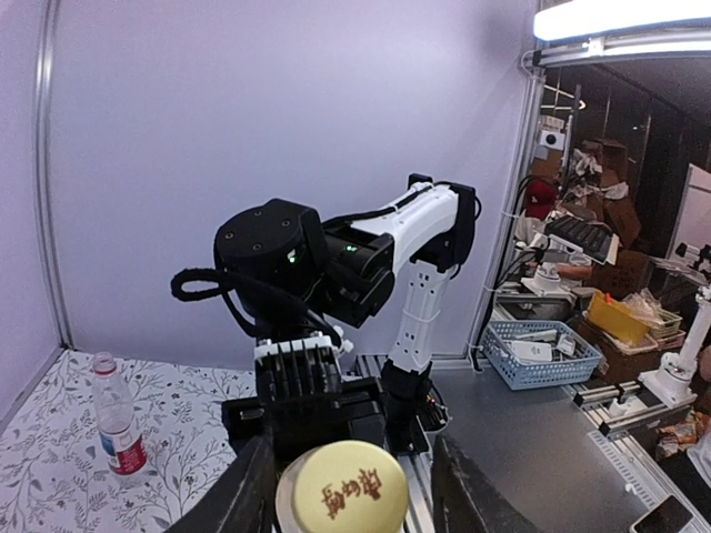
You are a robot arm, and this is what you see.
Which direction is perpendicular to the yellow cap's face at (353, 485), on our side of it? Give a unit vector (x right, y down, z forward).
x=0.23, y=-0.72, z=-0.65
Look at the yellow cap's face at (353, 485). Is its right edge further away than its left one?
Yes.
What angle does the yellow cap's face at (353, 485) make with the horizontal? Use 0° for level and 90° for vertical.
22 degrees.
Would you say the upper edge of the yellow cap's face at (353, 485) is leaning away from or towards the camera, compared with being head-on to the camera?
Away.
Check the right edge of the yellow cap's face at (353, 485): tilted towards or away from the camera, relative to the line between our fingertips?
Away.
